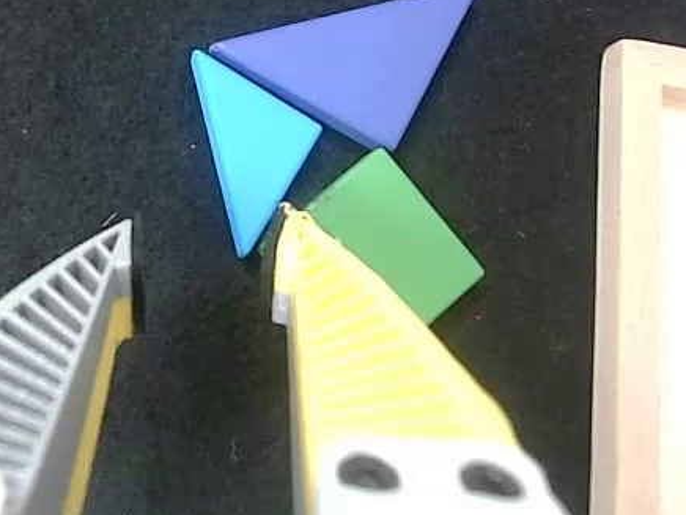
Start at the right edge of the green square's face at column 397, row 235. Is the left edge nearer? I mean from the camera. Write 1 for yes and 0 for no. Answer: 1
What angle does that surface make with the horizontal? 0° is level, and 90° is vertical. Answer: 2°
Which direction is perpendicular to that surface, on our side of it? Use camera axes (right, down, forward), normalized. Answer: x=0.25, y=-0.03, z=-0.97
